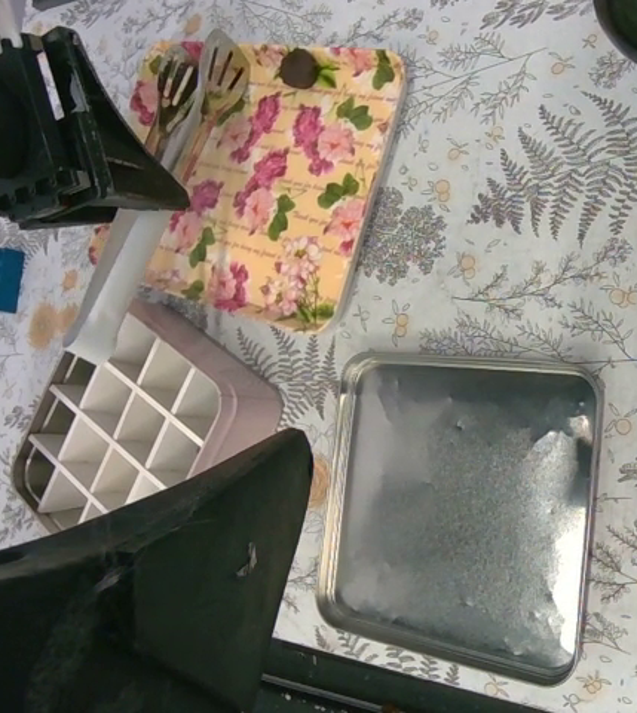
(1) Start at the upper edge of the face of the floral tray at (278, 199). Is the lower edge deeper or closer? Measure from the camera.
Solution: Closer
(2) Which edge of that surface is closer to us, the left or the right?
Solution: Right
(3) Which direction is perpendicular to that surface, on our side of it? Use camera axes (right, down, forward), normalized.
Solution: (-0.64, -0.12, -0.76)
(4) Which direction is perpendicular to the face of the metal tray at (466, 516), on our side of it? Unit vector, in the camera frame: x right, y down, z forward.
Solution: (-0.64, -0.13, -0.76)
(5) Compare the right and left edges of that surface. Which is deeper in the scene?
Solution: Left
